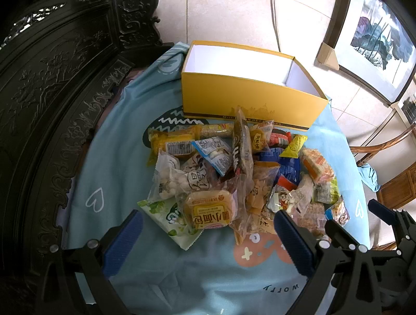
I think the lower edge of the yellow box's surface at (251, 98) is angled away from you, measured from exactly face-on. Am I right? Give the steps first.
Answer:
Normal (right, down, forward): x=-0.04, y=0.86, z=-0.50
Result: Yes.
